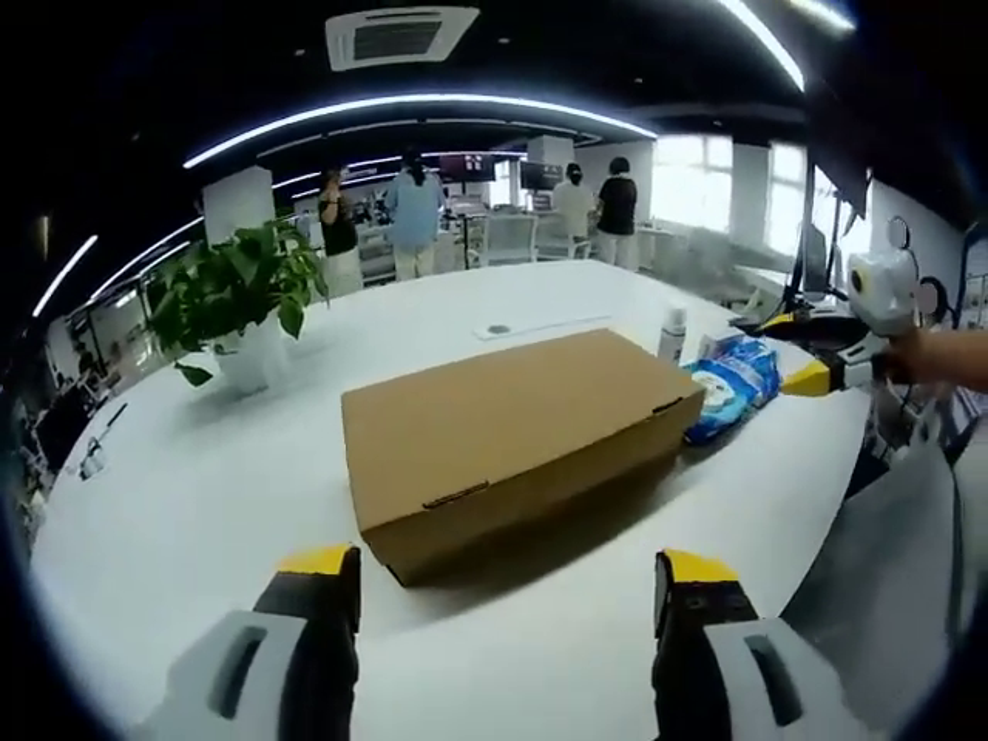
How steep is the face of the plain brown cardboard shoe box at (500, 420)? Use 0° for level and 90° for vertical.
1 degree
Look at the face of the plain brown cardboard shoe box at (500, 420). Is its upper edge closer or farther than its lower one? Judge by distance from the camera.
farther
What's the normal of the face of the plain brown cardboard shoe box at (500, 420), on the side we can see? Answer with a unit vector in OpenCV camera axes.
(-0.06, -0.86, -0.50)
